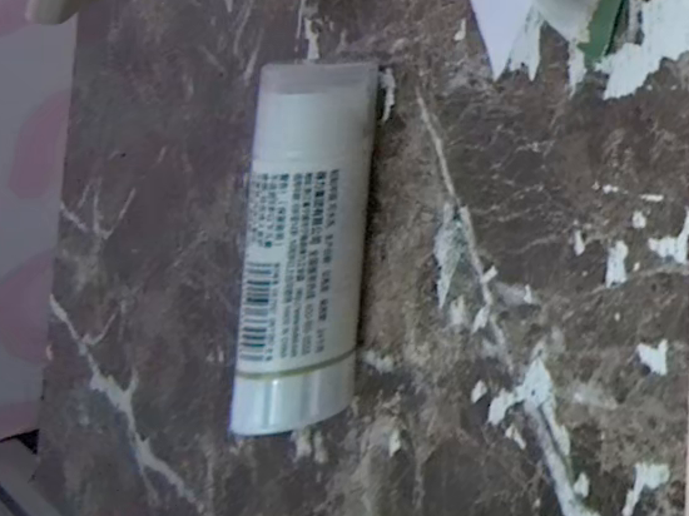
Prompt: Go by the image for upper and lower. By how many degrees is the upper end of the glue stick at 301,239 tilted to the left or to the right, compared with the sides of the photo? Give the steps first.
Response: Ends: upper 316,62; lower 284,432
Result: 5 degrees to the right

